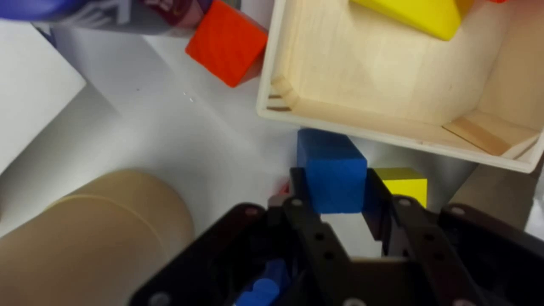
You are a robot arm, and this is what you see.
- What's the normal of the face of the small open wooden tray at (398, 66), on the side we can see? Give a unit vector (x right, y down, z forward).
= [-0.09, 0.33, -0.94]
